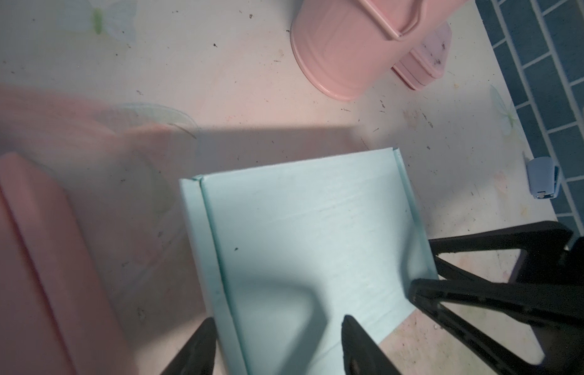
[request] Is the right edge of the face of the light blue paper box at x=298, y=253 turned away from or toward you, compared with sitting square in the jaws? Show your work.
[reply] Normal (right, down, forward): x=0.48, y=-0.26, z=-0.84
Line between the fingertips: x=1.00, y=0.00, z=0.08
Result: Away.
